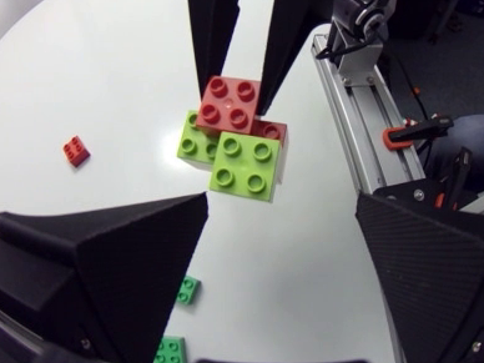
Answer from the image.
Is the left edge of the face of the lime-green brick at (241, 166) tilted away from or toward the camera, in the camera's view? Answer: Away.
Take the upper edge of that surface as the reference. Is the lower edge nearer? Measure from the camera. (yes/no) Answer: Yes.
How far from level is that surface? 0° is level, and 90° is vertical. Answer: 17 degrees.
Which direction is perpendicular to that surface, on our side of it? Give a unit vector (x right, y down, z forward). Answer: x=-0.18, y=-0.14, z=-0.97
